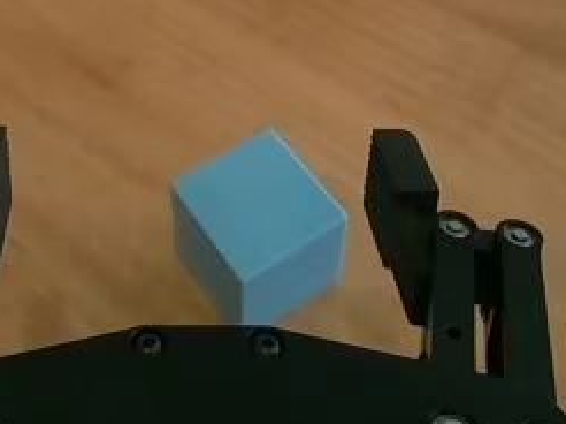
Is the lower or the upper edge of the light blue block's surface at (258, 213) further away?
the upper edge
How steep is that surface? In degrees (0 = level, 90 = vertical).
1°
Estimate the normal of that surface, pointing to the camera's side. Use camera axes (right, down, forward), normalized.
[0.05, -0.52, -0.85]
